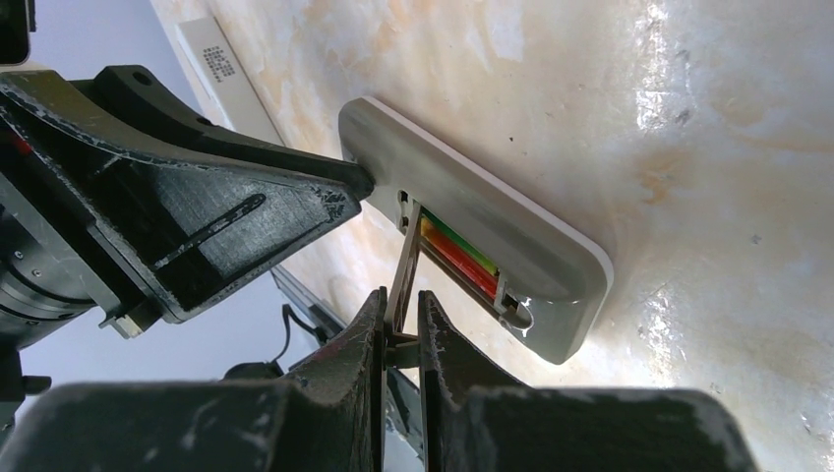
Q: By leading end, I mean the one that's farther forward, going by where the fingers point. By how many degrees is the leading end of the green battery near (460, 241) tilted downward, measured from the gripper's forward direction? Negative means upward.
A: 13
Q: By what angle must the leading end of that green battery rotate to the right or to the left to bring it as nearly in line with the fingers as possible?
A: Turn it to the right by 34°.
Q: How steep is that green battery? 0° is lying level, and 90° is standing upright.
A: 5°.
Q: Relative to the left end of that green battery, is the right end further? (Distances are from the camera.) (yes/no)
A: No.
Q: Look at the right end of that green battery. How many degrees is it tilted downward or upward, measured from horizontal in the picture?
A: Downward by 40°.
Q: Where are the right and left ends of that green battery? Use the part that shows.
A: (497, 273) and (423, 211)
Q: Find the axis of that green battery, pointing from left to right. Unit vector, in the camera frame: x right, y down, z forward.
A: x=0.55, y=0.50, z=-0.67
